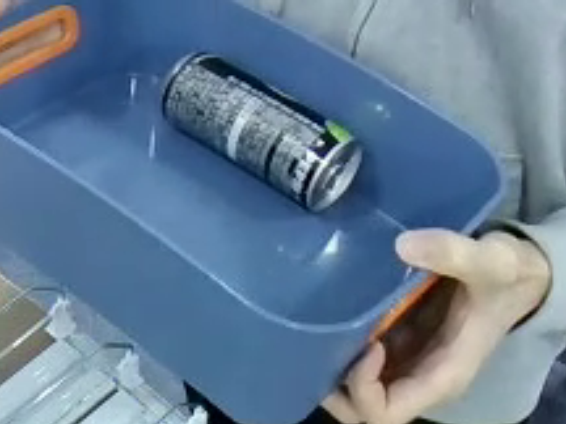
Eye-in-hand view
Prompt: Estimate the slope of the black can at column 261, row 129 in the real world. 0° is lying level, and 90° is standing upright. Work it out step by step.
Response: Ends: right column 351, row 184; left column 169, row 76
Axis, left to right (right, down, forward): [0.79, 0.53, -0.31]
Up: [0.15, -0.69, -0.71]
Result: 1°.

